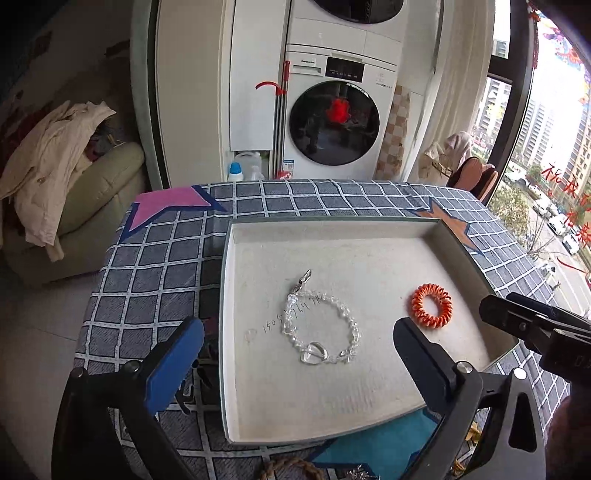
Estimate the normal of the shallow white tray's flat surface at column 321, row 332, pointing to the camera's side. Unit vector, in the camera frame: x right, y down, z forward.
[0.08, -0.74, -0.67]

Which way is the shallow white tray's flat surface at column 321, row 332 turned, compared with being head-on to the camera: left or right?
right

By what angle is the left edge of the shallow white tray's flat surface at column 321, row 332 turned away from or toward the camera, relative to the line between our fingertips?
toward the camera by 4 degrees

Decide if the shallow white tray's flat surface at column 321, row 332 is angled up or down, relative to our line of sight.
up

